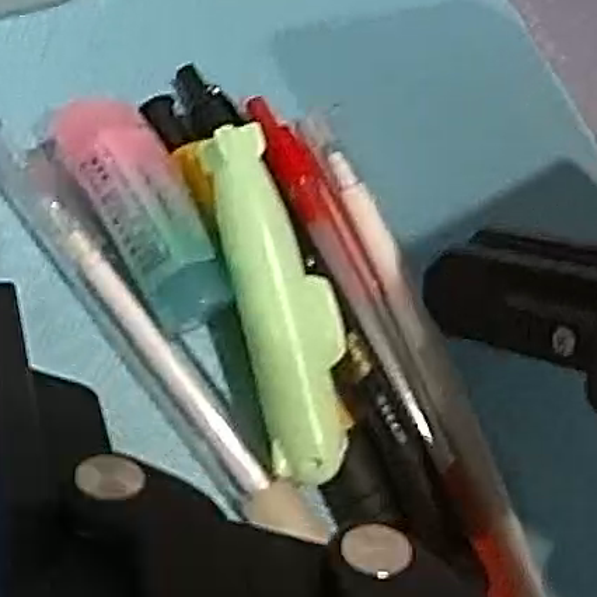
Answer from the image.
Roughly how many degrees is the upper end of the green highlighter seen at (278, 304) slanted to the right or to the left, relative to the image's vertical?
left by 15°
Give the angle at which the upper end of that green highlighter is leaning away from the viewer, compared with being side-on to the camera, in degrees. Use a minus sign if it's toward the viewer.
5
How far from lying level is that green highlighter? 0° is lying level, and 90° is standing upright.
9°
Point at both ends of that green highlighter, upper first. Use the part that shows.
(227, 126) and (320, 484)
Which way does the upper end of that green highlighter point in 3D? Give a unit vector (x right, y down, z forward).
(-0.28, -0.96, 0.08)
